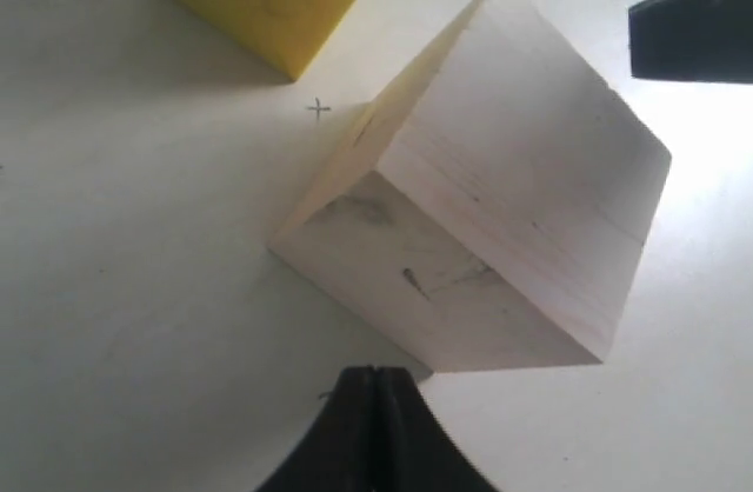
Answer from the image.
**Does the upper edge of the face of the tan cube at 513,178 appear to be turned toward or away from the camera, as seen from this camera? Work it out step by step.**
Normal (right, down, forward): [0.47, -0.23, -0.85]
Result: Away from the camera.

